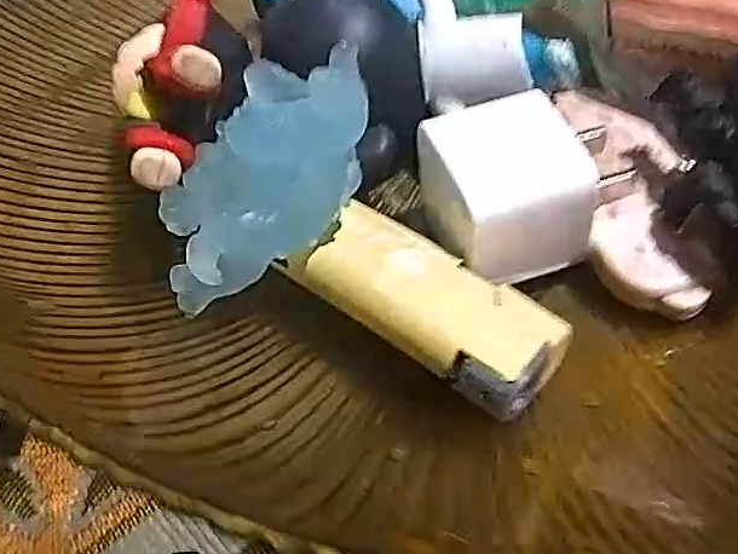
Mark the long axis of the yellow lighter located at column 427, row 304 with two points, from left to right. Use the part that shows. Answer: column 302, row 224 and column 545, row 392
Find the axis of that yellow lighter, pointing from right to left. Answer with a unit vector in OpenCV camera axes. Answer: [-0.81, -0.50, 0.30]
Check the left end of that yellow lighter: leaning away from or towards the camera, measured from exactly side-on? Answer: away from the camera
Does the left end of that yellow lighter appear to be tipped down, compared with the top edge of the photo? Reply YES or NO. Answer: NO
